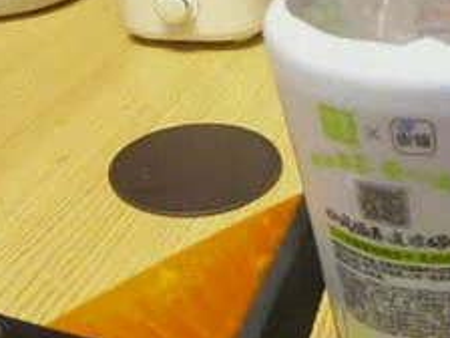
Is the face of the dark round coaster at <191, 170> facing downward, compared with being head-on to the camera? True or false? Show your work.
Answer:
Normal (right, down, forward): (-0.16, -0.76, -0.63)
Result: false
